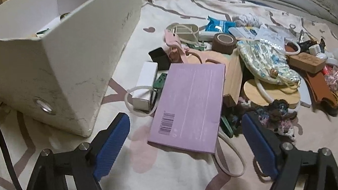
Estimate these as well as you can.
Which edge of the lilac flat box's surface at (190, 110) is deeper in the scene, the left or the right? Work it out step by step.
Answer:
Normal (right, down, forward): [-0.32, -0.45, -0.83]
Result: left
